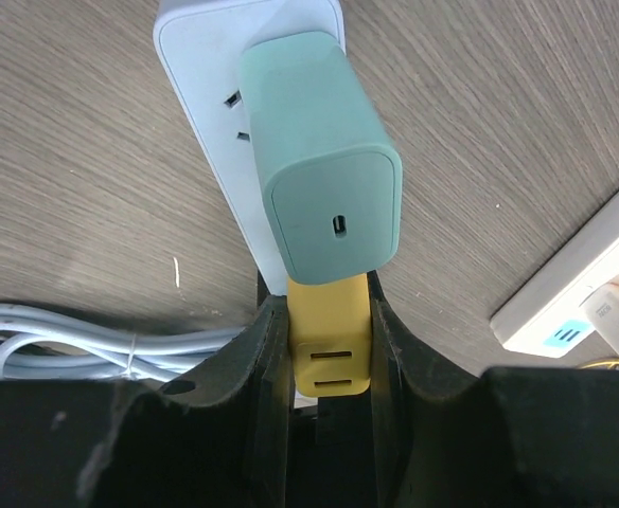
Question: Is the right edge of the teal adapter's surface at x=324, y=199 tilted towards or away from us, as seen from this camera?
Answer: away

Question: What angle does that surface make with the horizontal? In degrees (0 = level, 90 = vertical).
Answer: 4°

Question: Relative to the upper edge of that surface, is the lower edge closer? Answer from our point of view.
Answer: no

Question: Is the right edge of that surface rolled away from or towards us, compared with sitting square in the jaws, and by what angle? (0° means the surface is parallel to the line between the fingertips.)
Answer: 9° away

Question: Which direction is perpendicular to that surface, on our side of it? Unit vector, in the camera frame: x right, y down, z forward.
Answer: [0.12, 0.69, -0.72]

